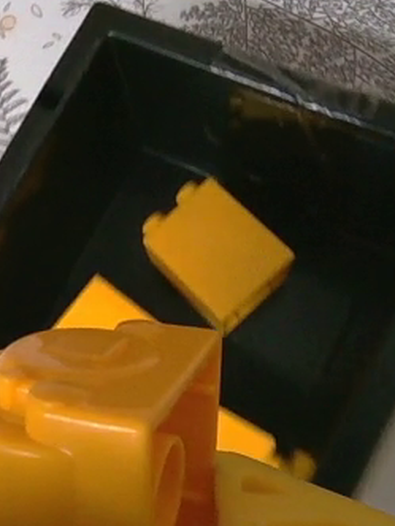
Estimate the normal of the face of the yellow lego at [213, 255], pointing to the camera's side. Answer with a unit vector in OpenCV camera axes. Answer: [-0.05, -0.23, -0.97]
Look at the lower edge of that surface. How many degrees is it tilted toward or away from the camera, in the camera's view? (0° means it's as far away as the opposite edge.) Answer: 14 deg toward.
